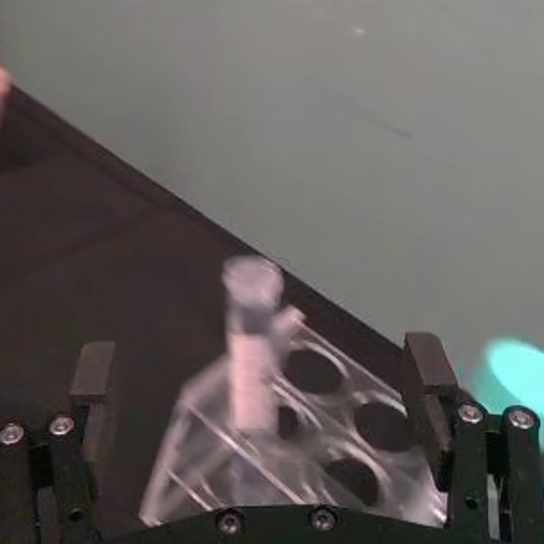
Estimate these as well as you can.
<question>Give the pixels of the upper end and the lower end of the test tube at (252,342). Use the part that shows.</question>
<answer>(253,256) and (251,433)</answer>
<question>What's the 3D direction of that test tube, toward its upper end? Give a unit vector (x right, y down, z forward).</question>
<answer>(0.03, -0.79, -0.61)</answer>
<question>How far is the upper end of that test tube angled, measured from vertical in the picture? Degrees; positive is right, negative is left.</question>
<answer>1</answer>
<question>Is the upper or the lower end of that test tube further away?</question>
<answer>The lower end.</answer>
